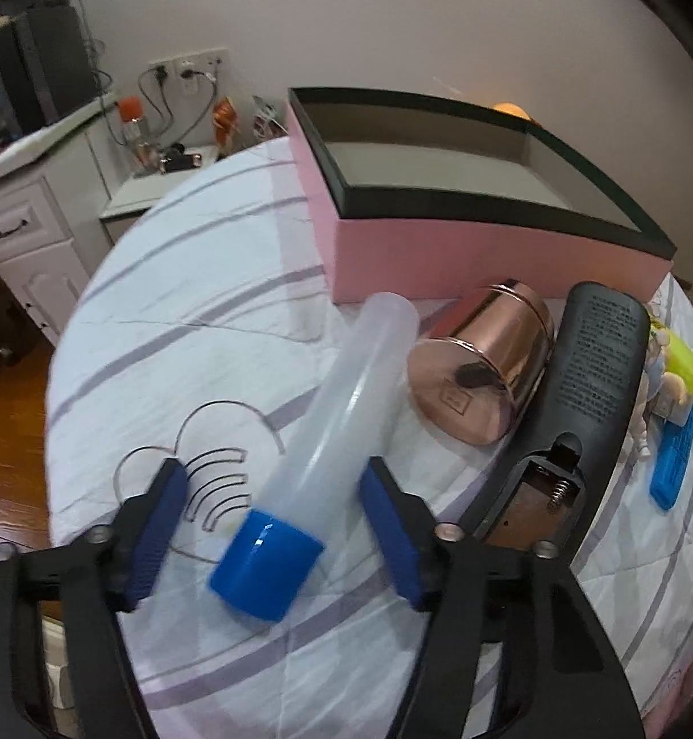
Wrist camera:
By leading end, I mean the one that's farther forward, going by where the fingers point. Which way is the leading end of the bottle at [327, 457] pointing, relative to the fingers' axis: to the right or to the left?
right
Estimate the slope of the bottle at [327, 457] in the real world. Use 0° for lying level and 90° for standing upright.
2 deg
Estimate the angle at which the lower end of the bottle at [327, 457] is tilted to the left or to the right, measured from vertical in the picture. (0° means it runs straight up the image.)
27 deg left
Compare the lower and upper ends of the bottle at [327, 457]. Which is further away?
upper
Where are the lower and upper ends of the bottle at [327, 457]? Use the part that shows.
[240, 610] and [401, 296]
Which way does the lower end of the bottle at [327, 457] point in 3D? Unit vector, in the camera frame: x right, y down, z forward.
[-0.38, 0.73, -0.57]
